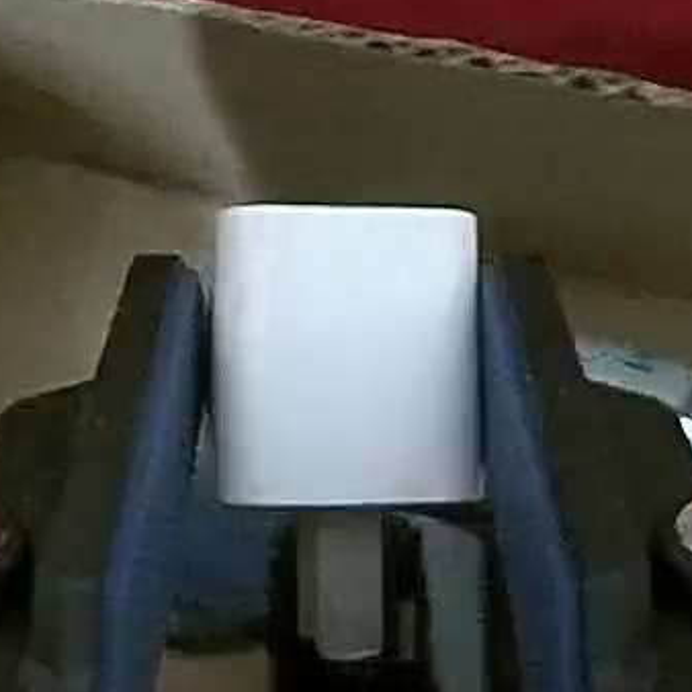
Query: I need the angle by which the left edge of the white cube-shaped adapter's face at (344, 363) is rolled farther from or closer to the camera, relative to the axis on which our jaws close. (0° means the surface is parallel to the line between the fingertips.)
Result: 1 degree closer to the camera.
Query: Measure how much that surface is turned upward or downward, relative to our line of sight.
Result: 1 degree downward.
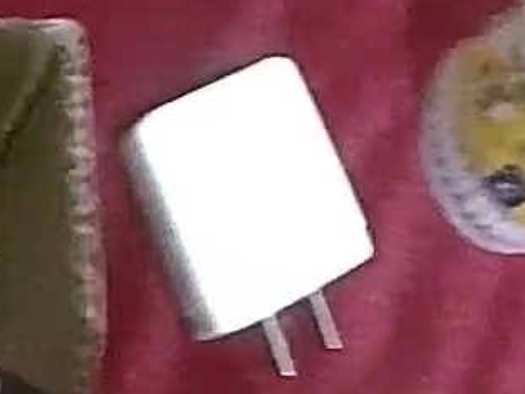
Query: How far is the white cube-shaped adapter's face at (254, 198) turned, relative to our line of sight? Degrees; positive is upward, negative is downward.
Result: 12
